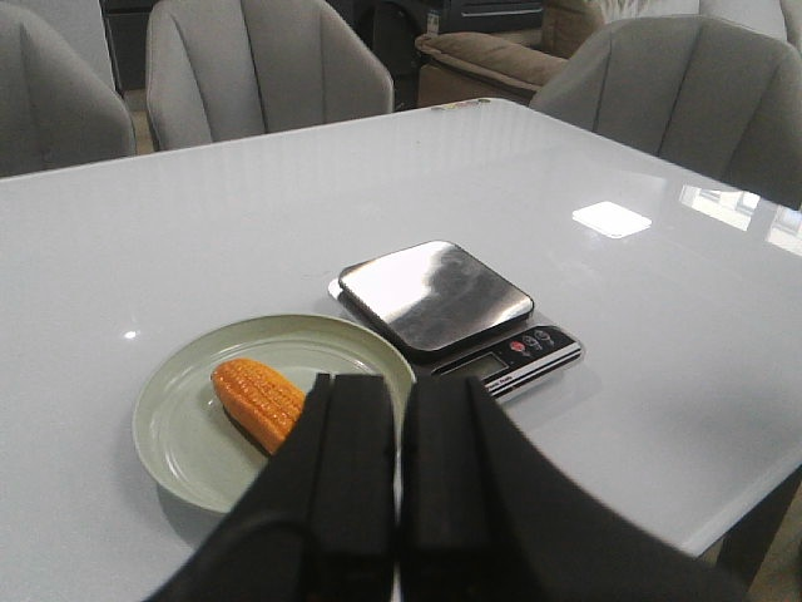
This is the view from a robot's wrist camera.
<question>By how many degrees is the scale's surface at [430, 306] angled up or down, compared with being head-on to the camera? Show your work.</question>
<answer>Normal (right, down, forward): [0.07, -0.81, -0.58]
Result: Up by 54 deg.</answer>
